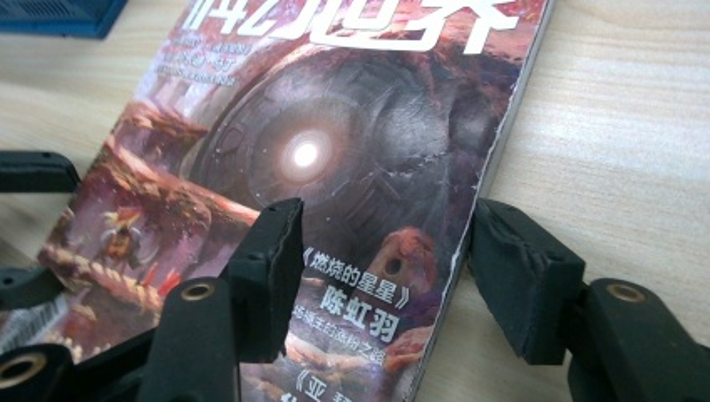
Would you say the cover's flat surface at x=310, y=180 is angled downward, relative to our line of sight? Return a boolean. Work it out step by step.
Normal (right, down, forward): x=-0.34, y=-0.34, z=-0.88
Result: False
